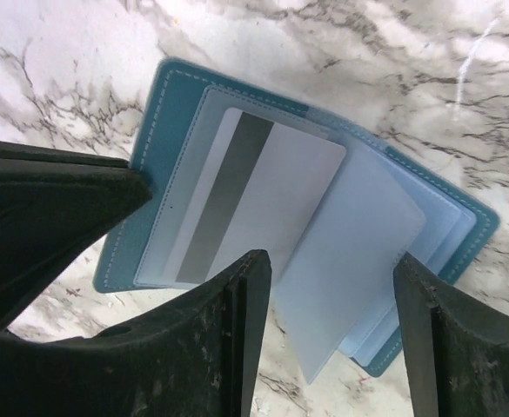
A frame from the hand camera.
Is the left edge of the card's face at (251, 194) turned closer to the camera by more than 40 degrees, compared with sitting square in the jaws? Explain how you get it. Normal (right, down, forward): (0.32, 0.57, -0.76)
Line between the fingertips: (0.97, -0.01, -0.24)
Result: No.
